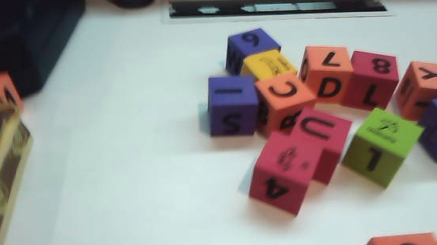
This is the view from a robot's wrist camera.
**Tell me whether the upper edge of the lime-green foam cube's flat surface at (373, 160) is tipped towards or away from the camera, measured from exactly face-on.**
towards the camera

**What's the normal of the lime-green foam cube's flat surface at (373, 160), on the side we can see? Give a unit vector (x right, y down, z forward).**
(-0.60, 0.53, -0.60)

